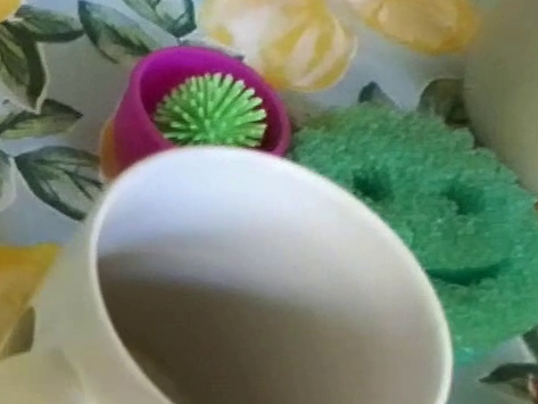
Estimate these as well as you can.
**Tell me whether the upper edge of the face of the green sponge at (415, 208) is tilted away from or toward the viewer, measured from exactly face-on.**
Away

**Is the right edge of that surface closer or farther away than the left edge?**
Farther away

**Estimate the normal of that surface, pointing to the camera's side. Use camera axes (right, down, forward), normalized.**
(0.52, -0.58, -0.63)

